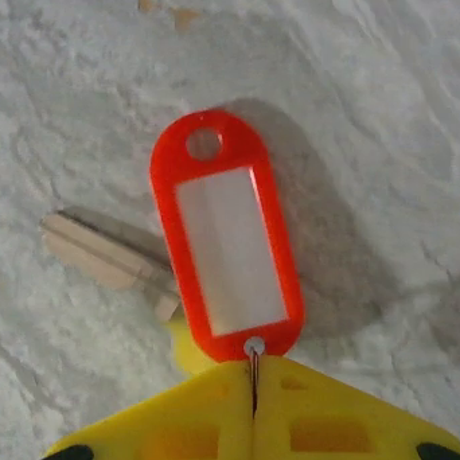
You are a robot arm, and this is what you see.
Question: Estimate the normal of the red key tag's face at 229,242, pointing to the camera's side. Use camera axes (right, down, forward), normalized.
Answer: [-0.03, 0.21, -0.98]

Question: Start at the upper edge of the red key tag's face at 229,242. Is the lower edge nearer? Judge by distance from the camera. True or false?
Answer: false

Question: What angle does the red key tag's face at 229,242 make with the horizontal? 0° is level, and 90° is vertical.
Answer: 5 degrees

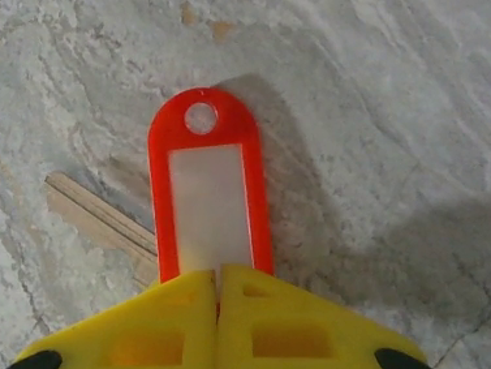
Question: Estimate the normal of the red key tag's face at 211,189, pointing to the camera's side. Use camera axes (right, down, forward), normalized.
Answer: [-0.07, 0.14, -0.99]

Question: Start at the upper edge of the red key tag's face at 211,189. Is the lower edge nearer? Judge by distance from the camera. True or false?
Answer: false

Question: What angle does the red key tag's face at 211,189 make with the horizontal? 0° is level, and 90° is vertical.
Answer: 7 degrees

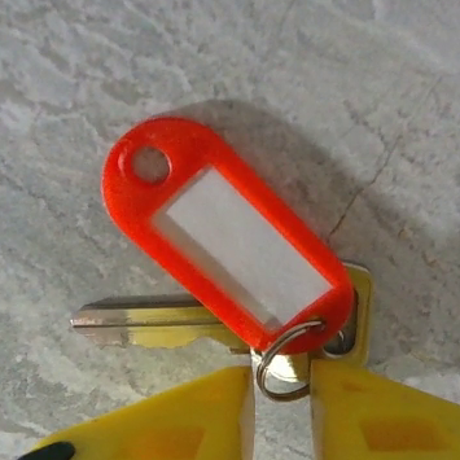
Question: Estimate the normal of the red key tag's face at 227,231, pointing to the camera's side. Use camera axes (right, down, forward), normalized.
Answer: [-0.01, 0.38, -0.93]

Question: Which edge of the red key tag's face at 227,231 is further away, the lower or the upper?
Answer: lower

